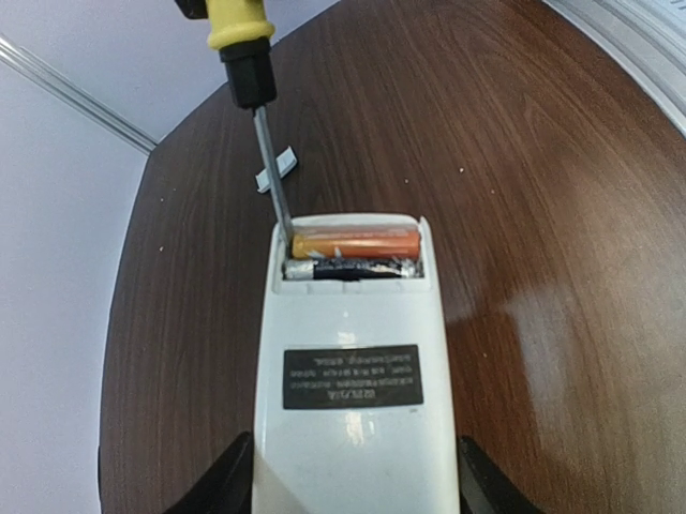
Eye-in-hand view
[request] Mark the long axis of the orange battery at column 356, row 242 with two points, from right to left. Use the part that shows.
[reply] column 419, row 241 and column 292, row 243
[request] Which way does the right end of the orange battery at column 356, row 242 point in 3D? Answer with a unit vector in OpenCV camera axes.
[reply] (1.00, -0.01, -0.05)
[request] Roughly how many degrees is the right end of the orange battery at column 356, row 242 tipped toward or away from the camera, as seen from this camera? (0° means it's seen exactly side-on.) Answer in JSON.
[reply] {"direction": "toward", "degrees": 1}
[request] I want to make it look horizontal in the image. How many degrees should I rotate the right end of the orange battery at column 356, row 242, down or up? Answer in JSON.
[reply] {"turn": "down", "degrees": 1}
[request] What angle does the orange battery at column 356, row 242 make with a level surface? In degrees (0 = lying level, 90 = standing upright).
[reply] 30 degrees
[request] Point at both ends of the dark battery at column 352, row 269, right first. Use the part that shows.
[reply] column 419, row 268 and column 284, row 271
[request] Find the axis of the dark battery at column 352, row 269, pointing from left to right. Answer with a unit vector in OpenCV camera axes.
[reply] (1.00, -0.02, -0.05)
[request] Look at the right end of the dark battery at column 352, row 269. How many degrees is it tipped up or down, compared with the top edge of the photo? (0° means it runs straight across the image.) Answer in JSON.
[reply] {"direction": "up", "degrees": 1}
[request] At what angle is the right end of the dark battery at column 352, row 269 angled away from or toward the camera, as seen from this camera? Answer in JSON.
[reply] {"direction": "toward", "degrees": 2}
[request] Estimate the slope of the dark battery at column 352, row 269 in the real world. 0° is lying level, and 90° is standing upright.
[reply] 30 degrees
